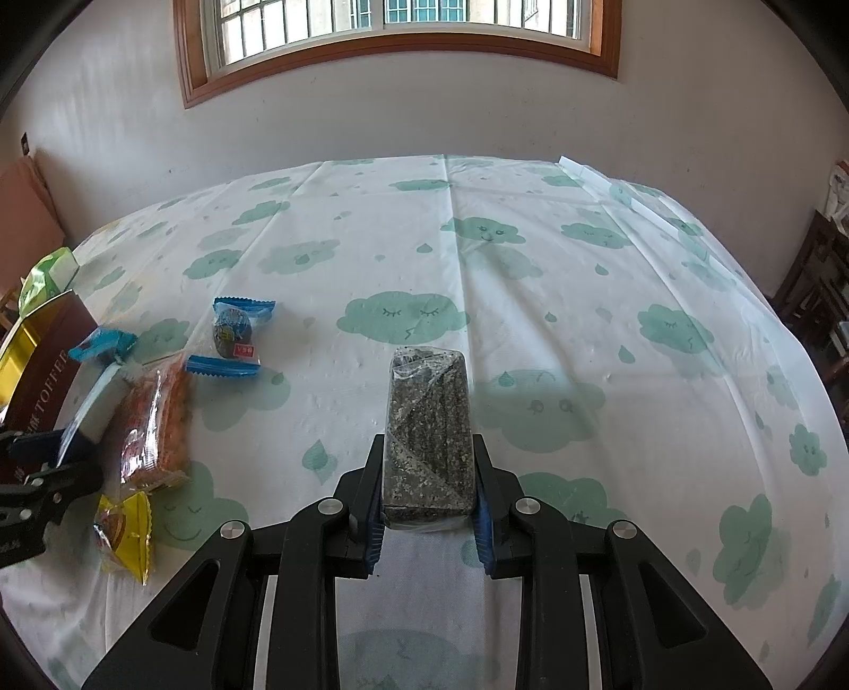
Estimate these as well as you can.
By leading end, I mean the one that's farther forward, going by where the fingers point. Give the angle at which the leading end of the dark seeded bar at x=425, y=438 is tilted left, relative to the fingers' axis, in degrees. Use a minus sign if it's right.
-2
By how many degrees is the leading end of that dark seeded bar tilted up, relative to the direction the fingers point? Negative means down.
36
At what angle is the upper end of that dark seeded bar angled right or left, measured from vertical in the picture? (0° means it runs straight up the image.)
2° right
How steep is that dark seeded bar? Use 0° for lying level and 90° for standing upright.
1°
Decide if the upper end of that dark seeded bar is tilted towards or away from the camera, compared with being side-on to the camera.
away
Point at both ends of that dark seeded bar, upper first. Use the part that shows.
x=429, y=347 and x=422, y=529
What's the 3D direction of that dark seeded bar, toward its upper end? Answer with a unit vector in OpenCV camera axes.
[0.04, -0.75, 0.66]
